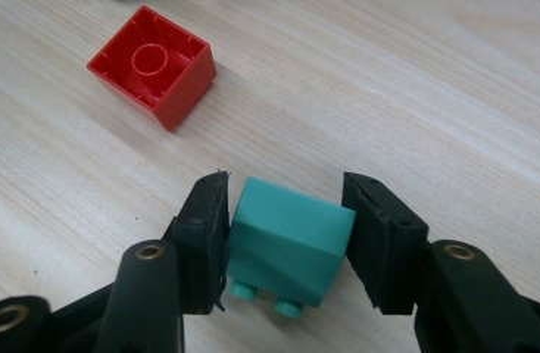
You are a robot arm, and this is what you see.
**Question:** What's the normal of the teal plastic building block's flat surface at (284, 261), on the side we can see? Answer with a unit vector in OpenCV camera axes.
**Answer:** x=-0.14, y=0.31, z=-0.94

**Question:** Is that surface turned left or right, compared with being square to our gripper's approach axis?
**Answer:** left

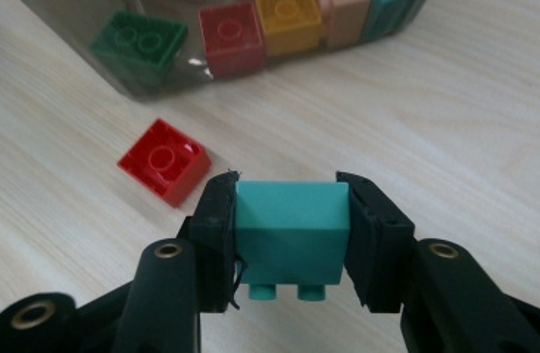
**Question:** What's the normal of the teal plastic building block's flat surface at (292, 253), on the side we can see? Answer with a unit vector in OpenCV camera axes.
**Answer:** x=0.00, y=0.42, z=-0.91

